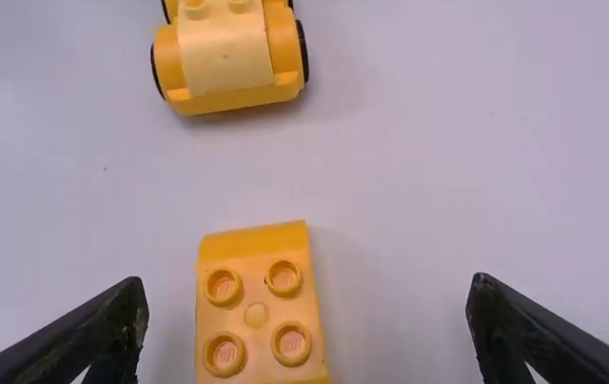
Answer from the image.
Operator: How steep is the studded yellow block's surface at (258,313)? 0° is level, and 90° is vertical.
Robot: 4°
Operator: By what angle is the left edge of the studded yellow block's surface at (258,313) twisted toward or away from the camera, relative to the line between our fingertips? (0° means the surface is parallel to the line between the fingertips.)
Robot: 1° away from the camera
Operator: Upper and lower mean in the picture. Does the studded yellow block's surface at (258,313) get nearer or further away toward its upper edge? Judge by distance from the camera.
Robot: Further away
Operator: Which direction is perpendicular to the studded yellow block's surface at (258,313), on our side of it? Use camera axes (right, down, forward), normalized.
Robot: (-0.03, -0.43, -0.90)
